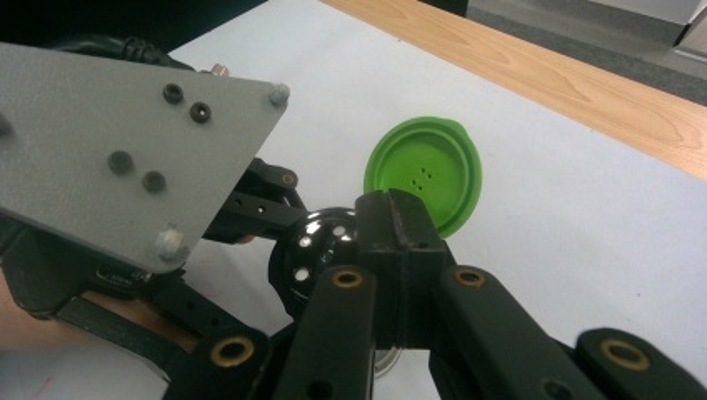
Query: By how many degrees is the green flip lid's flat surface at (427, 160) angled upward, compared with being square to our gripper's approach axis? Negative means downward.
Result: 11
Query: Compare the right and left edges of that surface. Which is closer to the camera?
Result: The right edge.
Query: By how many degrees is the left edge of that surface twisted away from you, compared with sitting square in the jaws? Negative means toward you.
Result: 38
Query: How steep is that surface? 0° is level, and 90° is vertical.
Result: 49 deg.
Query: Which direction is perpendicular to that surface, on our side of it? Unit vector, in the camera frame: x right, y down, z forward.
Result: [-0.61, 0.10, -0.78]
